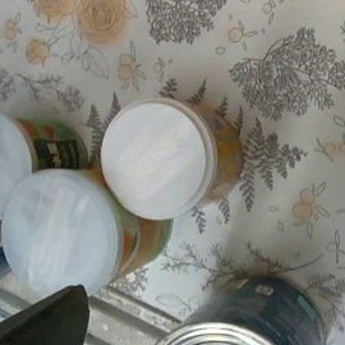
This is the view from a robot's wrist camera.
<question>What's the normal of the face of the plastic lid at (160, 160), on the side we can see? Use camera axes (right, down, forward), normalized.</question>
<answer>(-0.36, 0.05, -0.93)</answer>
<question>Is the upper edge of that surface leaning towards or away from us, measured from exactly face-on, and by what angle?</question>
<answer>1° towards.</answer>
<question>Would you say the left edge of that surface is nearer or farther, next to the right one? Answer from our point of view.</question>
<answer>Farther.</answer>
